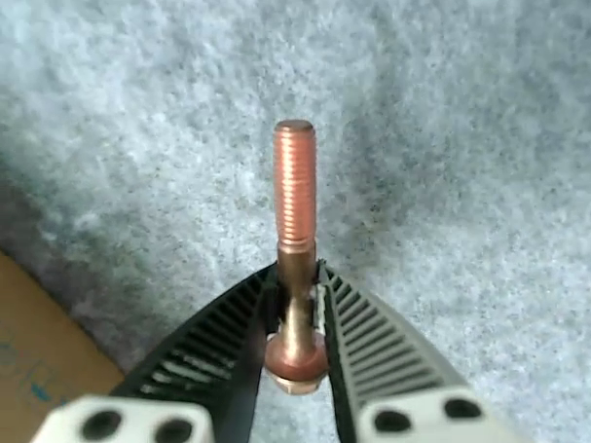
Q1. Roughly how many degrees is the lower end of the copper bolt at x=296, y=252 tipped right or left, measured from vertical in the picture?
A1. Right by 1 degree.

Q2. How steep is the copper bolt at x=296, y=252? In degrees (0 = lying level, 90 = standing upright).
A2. 3 degrees.

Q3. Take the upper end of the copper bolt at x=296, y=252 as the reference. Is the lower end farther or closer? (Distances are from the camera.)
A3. Farther.

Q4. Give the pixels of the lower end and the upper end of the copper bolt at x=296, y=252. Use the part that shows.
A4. x=299, y=393 and x=293, y=120

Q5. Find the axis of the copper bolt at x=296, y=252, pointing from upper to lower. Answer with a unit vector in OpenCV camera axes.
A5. x=0.02, y=0.87, z=0.49

